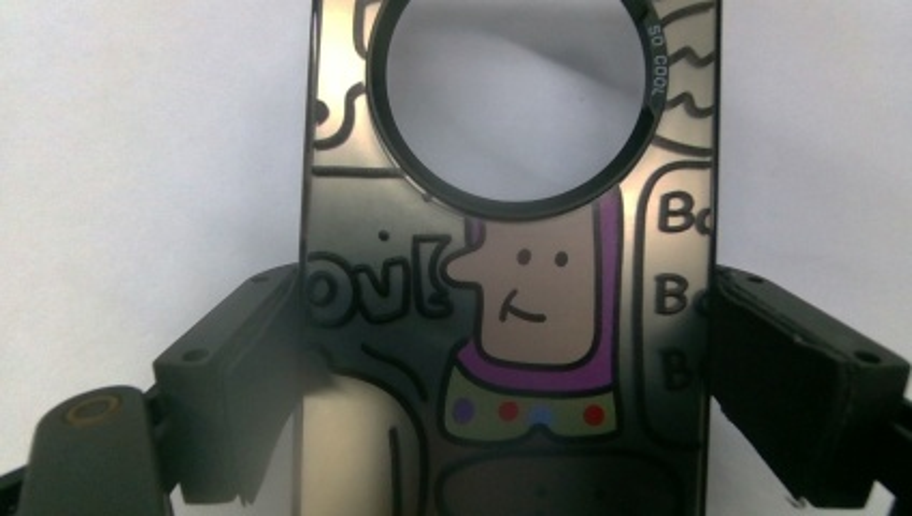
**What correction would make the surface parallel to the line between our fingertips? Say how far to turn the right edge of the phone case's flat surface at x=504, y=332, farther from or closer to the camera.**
turn it 1 deg farther from the camera

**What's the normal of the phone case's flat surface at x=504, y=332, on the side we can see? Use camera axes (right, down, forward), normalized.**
(0.00, 0.01, -1.00)

